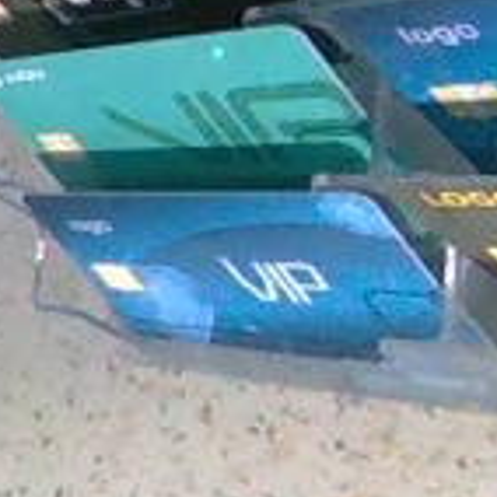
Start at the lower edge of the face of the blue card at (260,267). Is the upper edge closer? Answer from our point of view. yes
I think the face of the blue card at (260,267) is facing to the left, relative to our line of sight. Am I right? yes
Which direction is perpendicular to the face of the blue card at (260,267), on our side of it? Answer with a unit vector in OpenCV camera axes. [-0.46, 0.72, -0.52]
